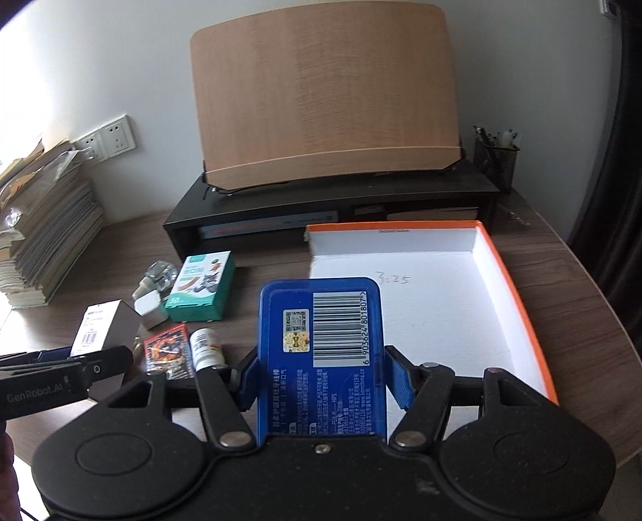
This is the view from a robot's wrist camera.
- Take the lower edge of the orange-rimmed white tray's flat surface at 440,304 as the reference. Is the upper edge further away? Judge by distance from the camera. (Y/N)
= Y
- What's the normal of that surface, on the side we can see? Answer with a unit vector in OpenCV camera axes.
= x=-0.13, y=-0.76, z=-0.63
